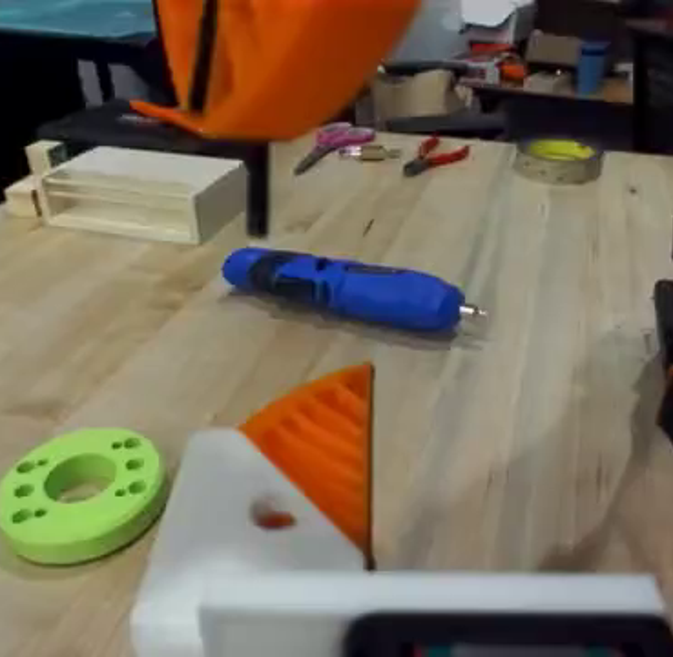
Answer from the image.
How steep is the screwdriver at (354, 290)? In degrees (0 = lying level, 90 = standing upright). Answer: 1 degree
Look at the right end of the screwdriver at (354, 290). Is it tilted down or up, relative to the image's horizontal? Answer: down
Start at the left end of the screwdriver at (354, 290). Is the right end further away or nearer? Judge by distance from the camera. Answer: nearer
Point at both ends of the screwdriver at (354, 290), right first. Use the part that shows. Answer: (483, 316) and (223, 264)
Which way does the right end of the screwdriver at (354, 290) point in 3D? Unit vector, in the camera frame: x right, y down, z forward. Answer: [0.89, 0.20, -0.40]
